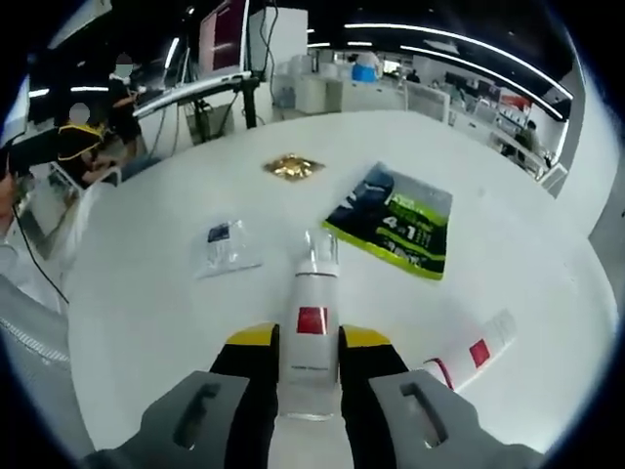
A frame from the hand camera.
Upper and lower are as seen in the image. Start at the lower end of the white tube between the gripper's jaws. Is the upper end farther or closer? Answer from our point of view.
farther
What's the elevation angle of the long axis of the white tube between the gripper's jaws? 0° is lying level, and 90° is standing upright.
1 degree
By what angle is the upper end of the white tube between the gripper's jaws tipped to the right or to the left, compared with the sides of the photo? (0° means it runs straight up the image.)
right by 6 degrees
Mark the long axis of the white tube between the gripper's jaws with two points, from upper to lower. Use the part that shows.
(x=320, y=232) and (x=302, y=419)
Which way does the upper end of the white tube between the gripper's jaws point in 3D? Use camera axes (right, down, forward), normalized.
[0.08, -0.70, 0.71]
